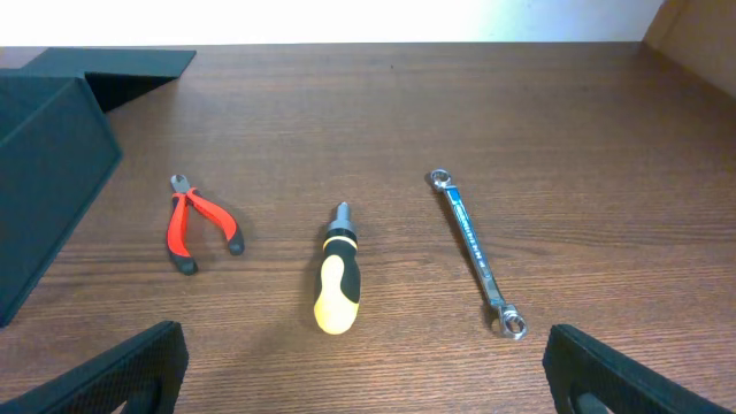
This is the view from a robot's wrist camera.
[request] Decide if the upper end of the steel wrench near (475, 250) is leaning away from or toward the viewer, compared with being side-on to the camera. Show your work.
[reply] Ends: upper (439, 167); lower (514, 341)
Axis, lower to upper (right, down, forward): x=-0.17, y=-0.75, z=0.64
Result: away
